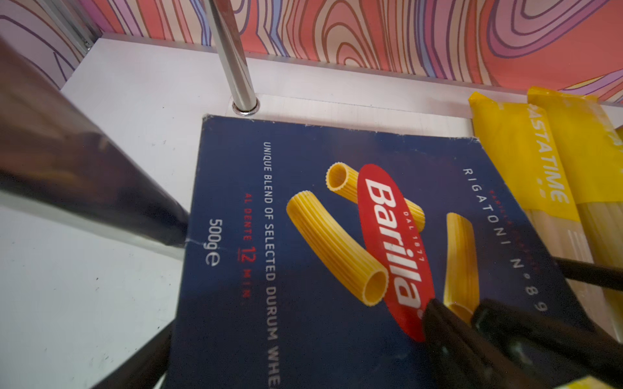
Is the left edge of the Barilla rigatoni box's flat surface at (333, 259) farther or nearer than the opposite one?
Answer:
nearer
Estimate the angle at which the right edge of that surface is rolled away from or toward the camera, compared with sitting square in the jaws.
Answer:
away from the camera by 14°
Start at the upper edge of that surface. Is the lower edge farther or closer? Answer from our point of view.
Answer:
closer
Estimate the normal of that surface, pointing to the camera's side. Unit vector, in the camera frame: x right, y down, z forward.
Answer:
[0.25, -0.53, -0.81]
